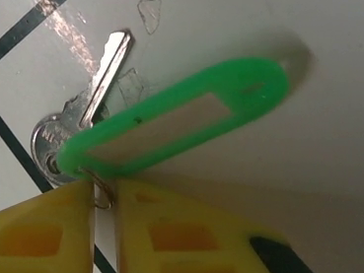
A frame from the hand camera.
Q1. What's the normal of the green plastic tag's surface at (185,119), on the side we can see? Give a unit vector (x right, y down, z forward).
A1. [-0.09, 0.52, -0.85]

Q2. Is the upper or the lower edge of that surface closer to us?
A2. upper

